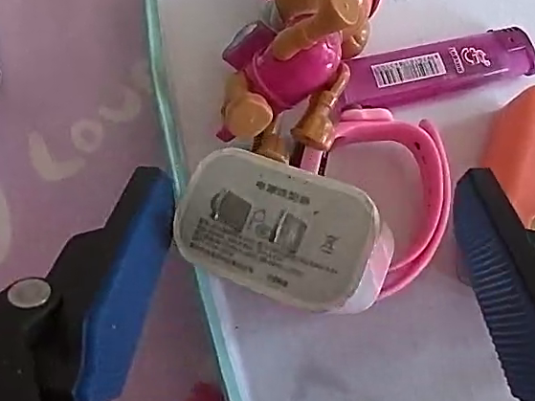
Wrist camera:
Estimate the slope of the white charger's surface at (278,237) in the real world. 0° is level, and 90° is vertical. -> 26 degrees
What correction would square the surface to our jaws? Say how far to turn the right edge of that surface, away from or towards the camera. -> Turn it 12 degrees away from the camera
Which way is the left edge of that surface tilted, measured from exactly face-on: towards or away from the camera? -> Away
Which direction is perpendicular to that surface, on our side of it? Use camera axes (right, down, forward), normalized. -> x=-0.27, y=-0.08, z=-0.96
